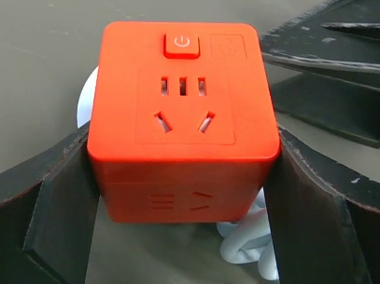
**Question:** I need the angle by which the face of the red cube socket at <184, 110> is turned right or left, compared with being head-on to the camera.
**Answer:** right by 4°

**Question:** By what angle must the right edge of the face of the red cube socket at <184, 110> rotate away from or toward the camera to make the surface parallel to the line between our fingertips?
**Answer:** turn it toward the camera by 4°

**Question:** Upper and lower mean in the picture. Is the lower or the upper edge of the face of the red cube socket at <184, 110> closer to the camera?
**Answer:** the lower edge

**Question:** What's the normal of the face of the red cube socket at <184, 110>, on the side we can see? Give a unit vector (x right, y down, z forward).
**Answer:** [0.07, -0.42, -0.90]

